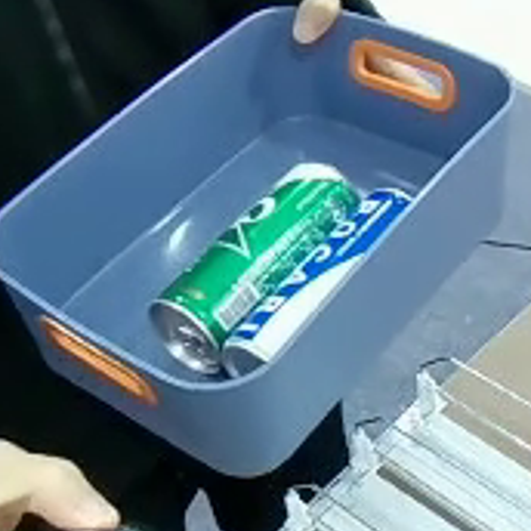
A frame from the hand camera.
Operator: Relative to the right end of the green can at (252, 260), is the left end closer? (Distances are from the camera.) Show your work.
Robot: Ends: left (164, 347); right (342, 175)
Axis, right to left (right, down, forward): (-0.63, 0.62, -0.48)
Result: yes
